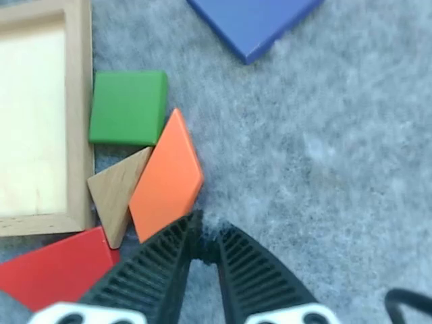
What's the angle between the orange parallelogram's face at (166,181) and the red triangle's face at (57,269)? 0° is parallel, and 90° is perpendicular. 5°
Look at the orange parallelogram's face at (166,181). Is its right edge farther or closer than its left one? closer
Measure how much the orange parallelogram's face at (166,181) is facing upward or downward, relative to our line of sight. upward by 6°
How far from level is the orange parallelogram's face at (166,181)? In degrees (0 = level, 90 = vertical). 3°
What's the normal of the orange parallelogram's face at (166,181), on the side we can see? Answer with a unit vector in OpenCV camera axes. (-0.23, -0.16, -0.96)
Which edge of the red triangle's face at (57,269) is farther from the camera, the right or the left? the left edge
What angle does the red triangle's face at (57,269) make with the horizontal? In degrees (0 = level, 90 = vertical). 4°
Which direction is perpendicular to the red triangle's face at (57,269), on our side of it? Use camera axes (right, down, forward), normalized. (-0.19, -0.08, -0.98)
